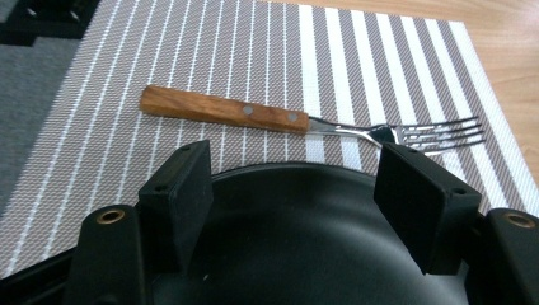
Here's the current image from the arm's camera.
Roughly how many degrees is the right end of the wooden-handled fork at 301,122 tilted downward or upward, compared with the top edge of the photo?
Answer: Down by 8°.
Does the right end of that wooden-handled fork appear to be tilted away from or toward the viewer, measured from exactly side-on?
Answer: Away.
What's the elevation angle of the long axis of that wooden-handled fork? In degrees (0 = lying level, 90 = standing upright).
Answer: 5°.
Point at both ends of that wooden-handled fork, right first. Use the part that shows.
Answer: 481,149 and 140,99
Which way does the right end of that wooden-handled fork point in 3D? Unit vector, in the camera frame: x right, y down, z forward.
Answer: x=0.98, y=0.12, z=0.15
